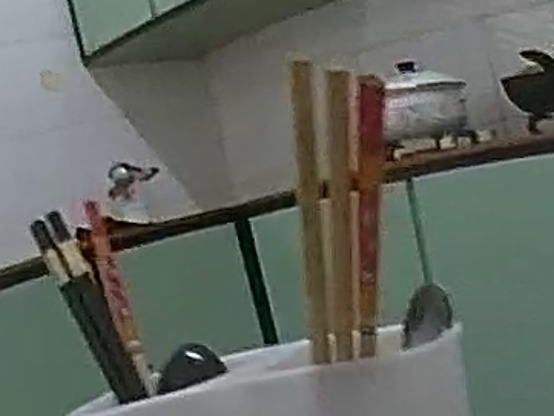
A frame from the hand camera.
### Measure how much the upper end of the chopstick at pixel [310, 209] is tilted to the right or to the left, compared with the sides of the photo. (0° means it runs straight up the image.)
Left by 4 degrees

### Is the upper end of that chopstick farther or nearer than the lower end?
Nearer

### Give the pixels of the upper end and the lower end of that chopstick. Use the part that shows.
[300, 58] and [322, 362]

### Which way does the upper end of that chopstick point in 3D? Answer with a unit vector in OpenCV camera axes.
x=-0.10, y=-0.95, z=-0.30

